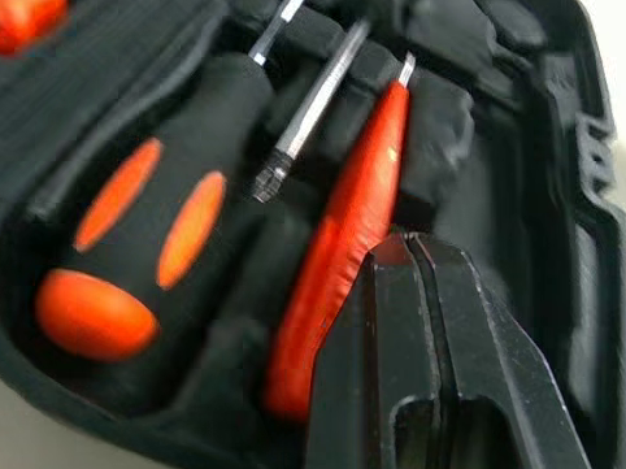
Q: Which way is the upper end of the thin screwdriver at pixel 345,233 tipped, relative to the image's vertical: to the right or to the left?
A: To the right.
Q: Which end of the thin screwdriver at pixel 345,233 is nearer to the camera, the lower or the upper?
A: The lower end.
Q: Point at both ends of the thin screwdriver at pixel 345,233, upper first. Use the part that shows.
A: 420,58 and 269,411
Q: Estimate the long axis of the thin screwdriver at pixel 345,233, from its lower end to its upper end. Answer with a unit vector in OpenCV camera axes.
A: (0.35, -0.73, 0.59)
